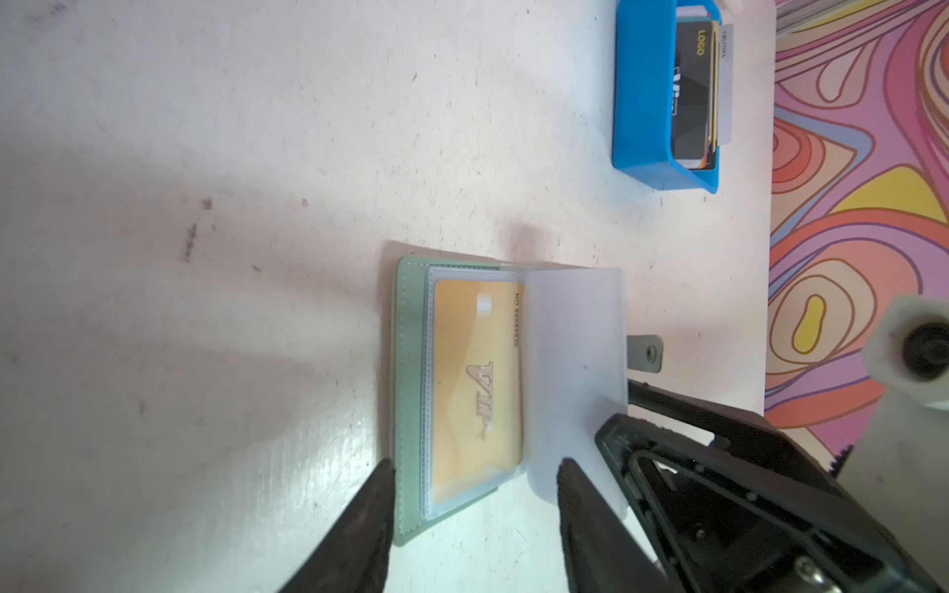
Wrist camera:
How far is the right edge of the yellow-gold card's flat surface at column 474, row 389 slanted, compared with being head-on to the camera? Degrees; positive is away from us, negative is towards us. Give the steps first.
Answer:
Normal (right, down, forward): [0.62, 0.03, -0.78]
Result: 40
